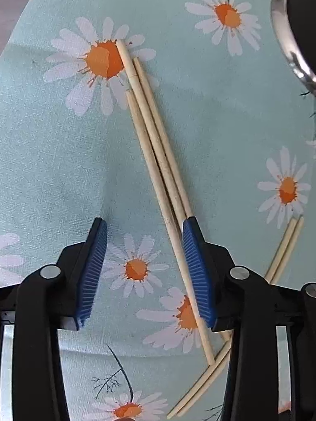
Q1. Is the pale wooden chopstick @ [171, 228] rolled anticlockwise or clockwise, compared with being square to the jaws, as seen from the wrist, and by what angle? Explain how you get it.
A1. Ends: upper [129, 90]; lower [212, 364]
Axis, lower to upper (right, down, forward): (-0.29, -0.93, -0.24)
Fingers: (-0.05, -0.44, 0.90)
Result: anticlockwise by 18°

